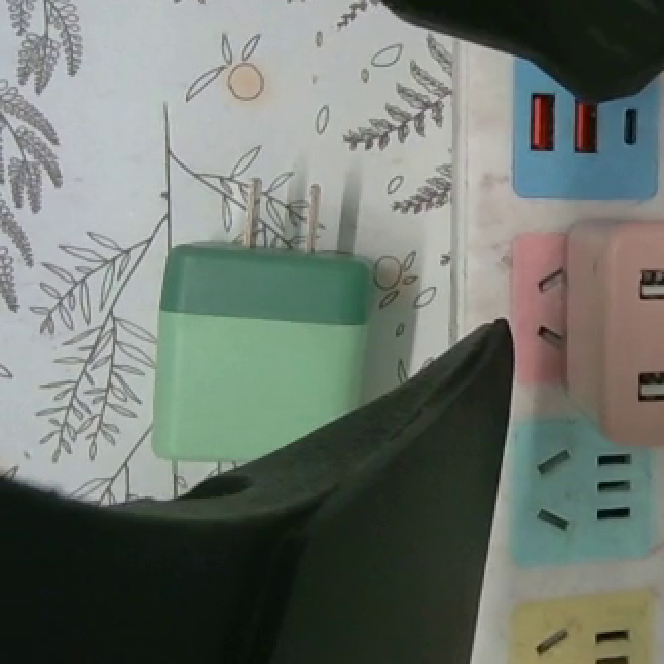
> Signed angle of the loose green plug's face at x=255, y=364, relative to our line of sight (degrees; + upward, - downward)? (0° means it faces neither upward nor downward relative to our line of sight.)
-12
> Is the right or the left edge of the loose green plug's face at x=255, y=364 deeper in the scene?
left
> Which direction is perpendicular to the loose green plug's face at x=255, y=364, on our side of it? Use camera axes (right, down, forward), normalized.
[-0.11, 0.18, -0.98]
